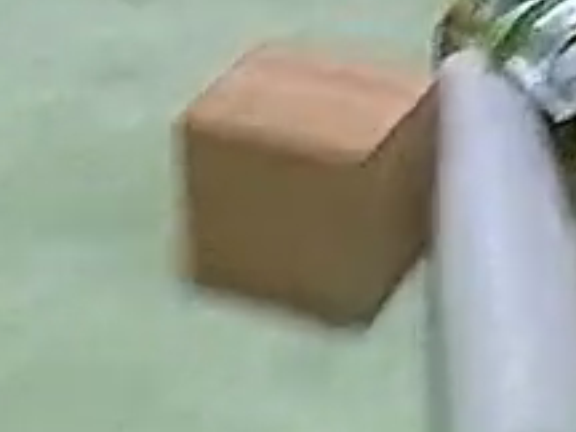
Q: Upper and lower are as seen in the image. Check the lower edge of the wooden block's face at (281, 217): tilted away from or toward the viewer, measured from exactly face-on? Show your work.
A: Normal (right, down, forward): x=-0.43, y=0.31, z=-0.85
Result: Away from the viewer
